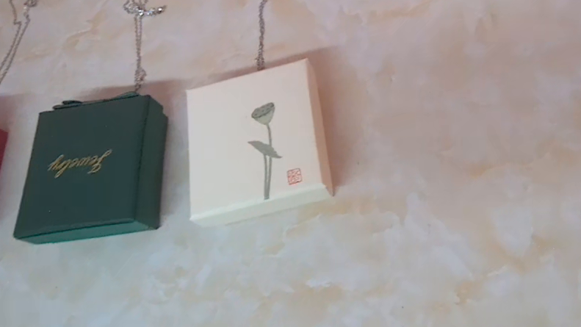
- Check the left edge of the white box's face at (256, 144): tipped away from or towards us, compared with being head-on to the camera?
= away
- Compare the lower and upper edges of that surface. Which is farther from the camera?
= upper
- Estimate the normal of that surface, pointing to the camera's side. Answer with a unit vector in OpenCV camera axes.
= [-0.29, -0.34, -0.89]
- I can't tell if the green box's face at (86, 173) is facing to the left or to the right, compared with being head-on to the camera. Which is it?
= left
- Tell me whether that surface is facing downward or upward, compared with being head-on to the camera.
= up
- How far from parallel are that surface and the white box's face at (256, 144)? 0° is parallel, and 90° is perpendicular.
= 1°
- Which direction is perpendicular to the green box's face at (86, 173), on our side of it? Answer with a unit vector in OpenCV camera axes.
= [-0.28, -0.33, -0.90]
